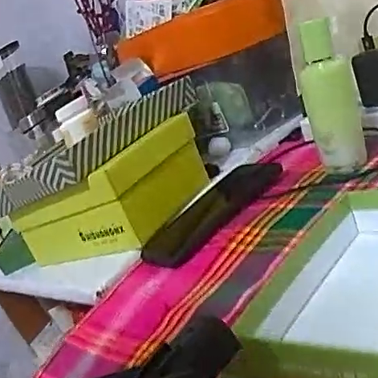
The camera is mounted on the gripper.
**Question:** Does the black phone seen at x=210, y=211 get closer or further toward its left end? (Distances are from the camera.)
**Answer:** Closer.

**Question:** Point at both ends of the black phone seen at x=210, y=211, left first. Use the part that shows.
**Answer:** x=148, y=267 and x=275, y=159

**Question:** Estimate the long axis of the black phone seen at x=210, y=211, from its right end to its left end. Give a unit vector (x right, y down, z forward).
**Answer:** [-0.74, 0.56, -0.39]

